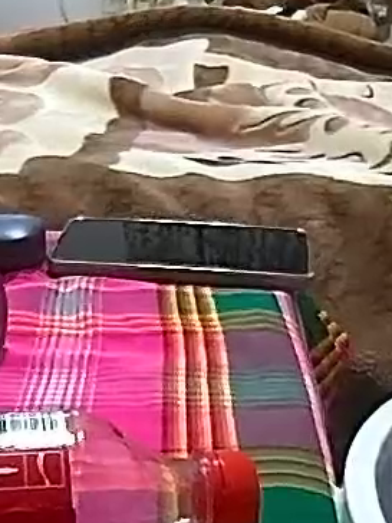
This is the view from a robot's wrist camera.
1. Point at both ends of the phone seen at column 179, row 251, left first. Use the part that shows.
column 48, row 246 and column 310, row 260
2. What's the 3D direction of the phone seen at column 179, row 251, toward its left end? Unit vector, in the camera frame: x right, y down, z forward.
(-1.00, -0.05, 0.07)
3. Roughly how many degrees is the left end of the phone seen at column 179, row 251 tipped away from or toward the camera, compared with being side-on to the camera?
5° away from the camera
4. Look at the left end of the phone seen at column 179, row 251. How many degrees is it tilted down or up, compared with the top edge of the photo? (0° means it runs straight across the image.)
3° up
